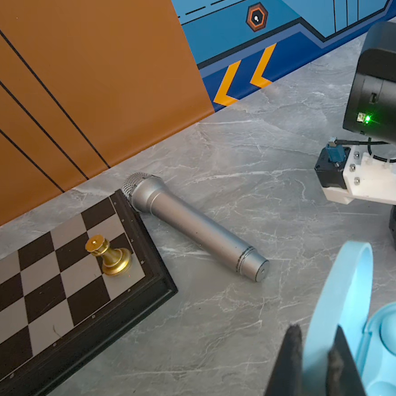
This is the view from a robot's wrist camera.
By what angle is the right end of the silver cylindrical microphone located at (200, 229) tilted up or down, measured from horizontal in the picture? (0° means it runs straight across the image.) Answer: 35 degrees down
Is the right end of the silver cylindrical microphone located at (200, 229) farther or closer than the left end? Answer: closer
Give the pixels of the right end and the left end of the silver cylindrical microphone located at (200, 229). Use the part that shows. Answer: (266, 275) and (127, 178)
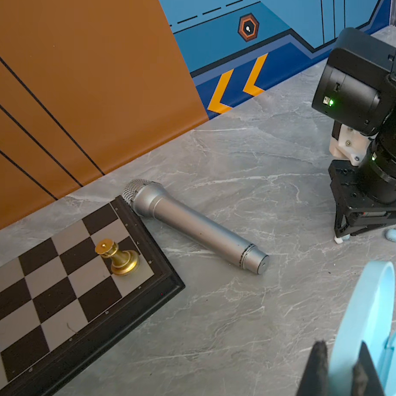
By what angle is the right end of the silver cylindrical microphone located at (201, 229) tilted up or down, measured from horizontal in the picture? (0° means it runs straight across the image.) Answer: 30 degrees down
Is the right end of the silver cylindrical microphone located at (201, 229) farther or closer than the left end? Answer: closer
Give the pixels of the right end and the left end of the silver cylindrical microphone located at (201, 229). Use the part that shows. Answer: (266, 266) and (126, 186)
